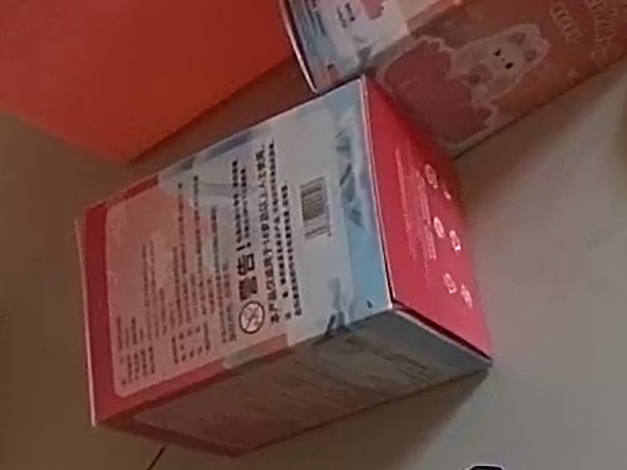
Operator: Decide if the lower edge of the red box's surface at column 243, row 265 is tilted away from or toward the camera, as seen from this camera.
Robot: Toward the camera
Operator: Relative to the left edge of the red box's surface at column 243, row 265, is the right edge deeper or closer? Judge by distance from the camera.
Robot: Closer
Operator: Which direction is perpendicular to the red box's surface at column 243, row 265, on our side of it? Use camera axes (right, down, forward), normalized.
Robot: [-0.53, -0.32, -0.79]
